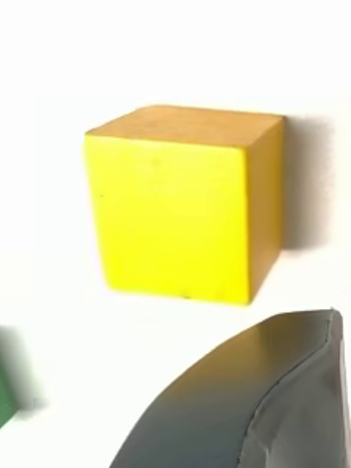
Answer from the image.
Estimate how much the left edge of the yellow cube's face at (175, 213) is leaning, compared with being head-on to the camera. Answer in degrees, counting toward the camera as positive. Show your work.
Normal (right, down, forward): (-0.36, 0.33, -0.87)
Result: -22

